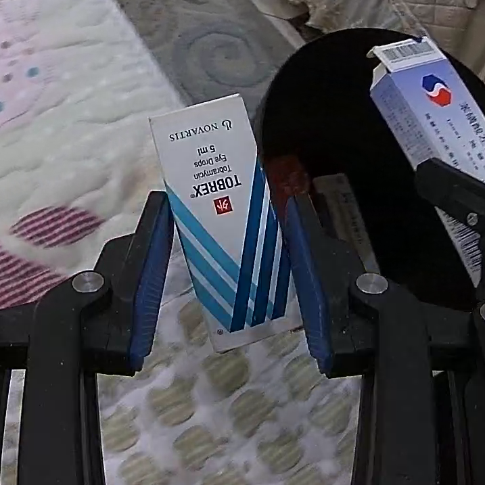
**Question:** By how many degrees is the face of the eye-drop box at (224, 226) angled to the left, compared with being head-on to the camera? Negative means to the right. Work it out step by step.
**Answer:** Normal (right, down, forward): x=0.09, y=0.03, z=-1.00
Result: -3

